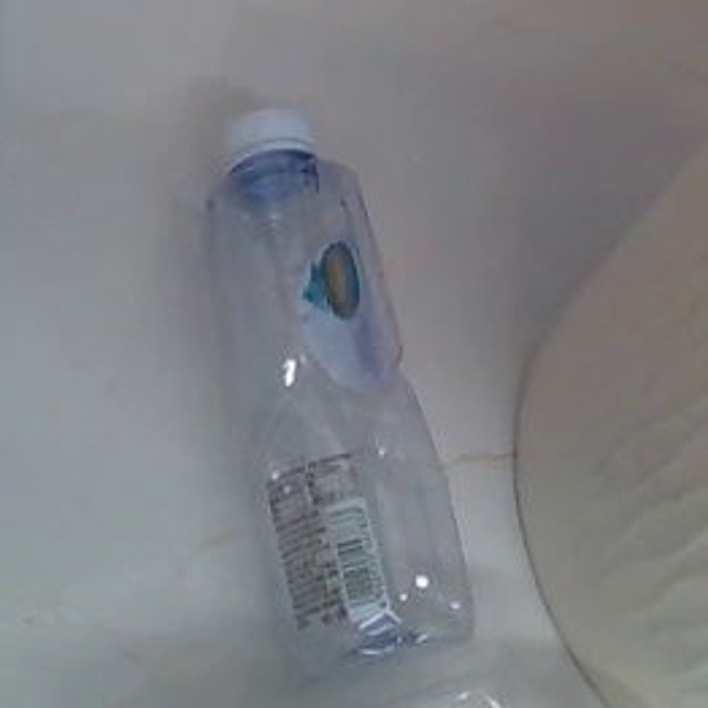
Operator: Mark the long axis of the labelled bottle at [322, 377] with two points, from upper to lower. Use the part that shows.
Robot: [264, 111] and [385, 661]
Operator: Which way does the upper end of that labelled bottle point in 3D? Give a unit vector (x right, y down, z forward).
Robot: x=-0.22, y=-0.87, z=0.45
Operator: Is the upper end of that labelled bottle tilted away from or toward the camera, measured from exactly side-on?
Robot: away
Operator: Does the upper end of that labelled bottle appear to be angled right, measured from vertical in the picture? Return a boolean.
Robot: false
